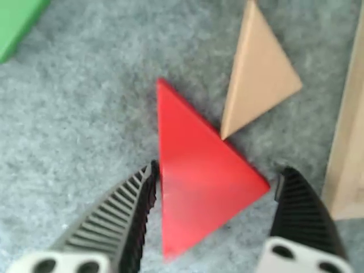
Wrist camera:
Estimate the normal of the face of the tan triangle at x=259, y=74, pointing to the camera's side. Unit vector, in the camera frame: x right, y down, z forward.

[0.03, 0.50, -0.87]

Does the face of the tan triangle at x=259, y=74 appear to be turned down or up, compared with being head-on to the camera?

Down.

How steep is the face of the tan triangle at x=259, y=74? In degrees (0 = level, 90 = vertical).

2 degrees.

